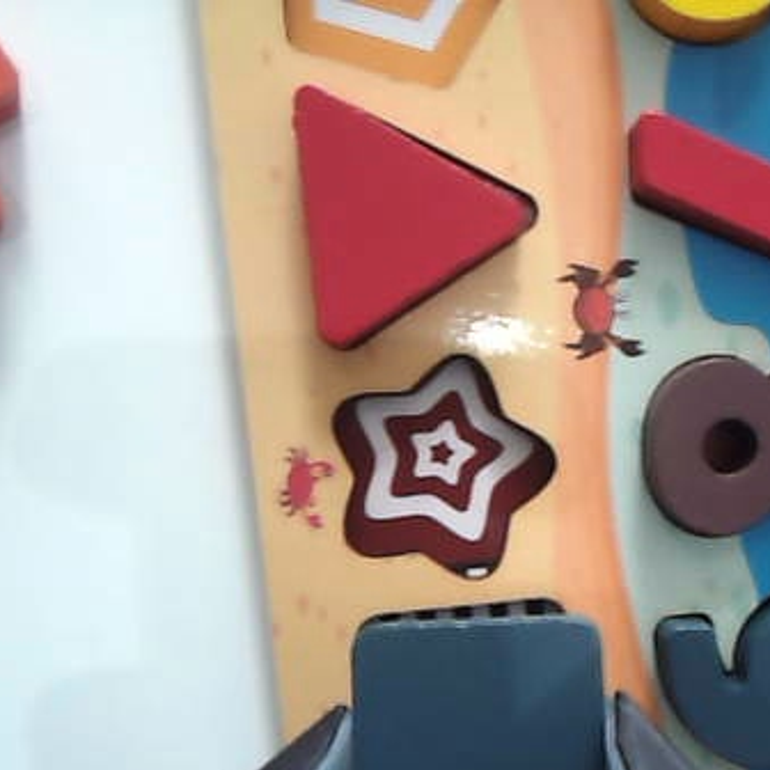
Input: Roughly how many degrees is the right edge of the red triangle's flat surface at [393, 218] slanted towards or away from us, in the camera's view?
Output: 3 deg towards us
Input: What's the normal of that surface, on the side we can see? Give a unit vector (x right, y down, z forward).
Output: x=-0.07, y=0.01, z=-1.00
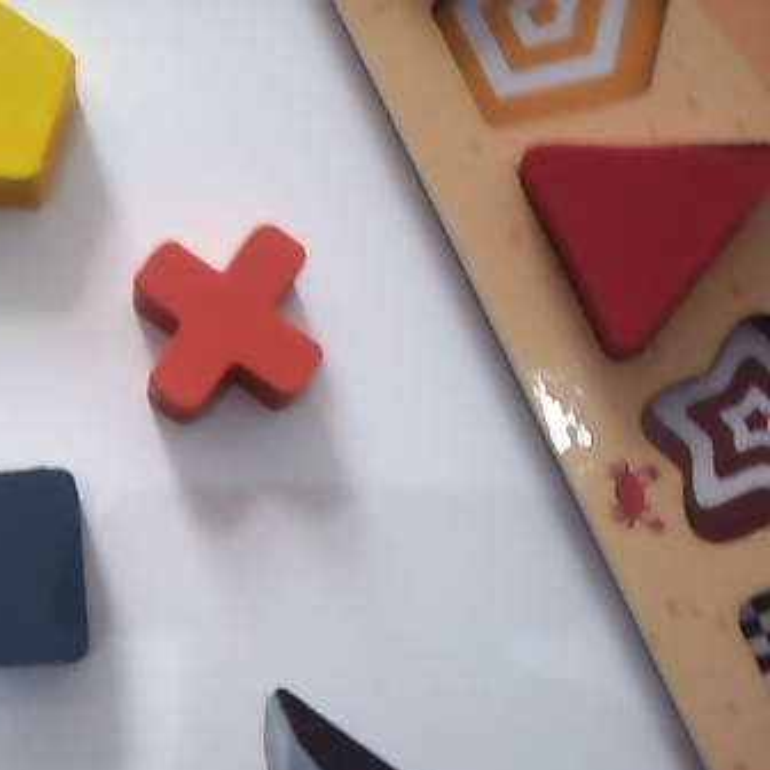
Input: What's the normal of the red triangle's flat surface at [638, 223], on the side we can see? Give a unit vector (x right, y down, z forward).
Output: x=-0.08, y=-0.04, z=-1.00
